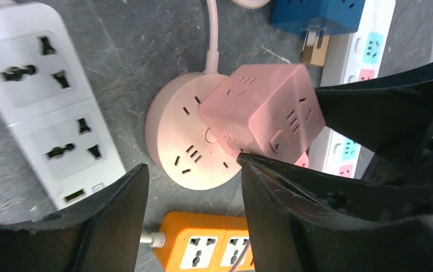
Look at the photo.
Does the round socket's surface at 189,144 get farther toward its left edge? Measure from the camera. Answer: No.
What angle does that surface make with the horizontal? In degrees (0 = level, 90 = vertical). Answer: 1°.
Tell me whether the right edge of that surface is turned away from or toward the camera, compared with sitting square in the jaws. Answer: Away from the camera.
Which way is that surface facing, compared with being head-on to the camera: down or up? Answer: Down.
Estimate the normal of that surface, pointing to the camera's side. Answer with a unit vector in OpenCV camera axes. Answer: (0.55, 0.23, -0.80)
